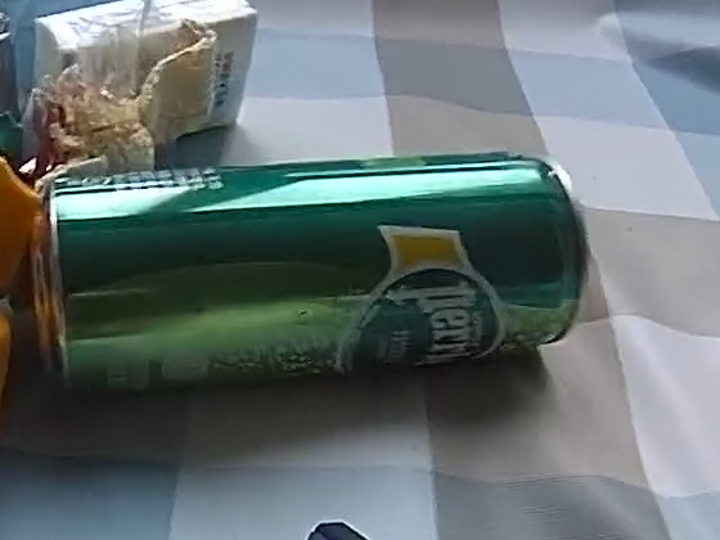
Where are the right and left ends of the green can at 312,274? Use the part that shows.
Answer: 586,243 and 35,304
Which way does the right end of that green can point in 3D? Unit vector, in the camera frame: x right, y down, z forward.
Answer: [0.95, -0.11, 0.28]
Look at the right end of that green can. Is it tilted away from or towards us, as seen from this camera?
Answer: away
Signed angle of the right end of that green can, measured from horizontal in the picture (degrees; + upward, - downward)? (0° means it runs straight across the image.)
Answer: 6
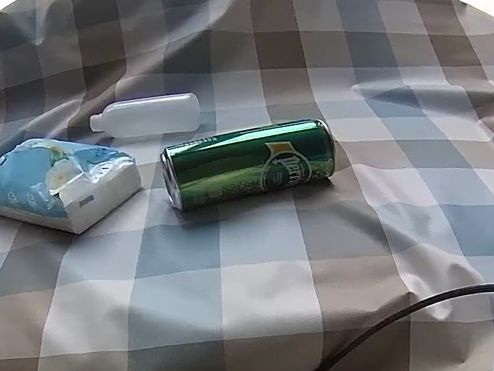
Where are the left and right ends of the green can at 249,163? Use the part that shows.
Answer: 165,185 and 333,145
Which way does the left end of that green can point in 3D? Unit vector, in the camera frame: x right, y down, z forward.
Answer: [-0.95, 0.25, -0.19]
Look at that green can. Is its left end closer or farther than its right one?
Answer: closer
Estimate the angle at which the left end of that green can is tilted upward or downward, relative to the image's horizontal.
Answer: 13° down
